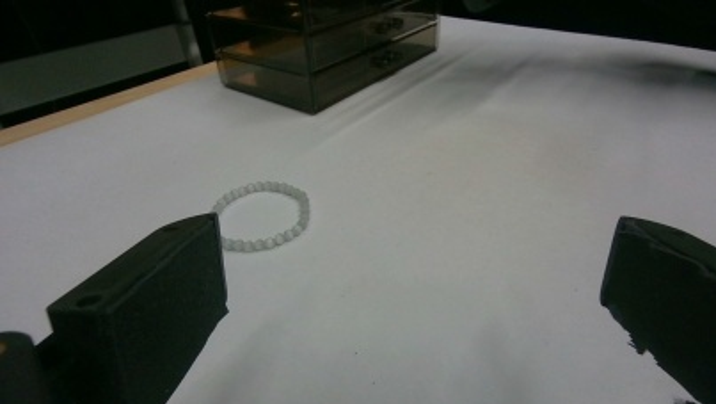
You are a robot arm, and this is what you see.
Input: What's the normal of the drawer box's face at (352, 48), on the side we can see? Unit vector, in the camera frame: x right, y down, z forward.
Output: x=0.79, y=0.31, z=-0.52
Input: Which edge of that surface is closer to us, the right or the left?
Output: the left edge
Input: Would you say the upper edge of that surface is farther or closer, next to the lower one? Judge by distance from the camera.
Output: closer
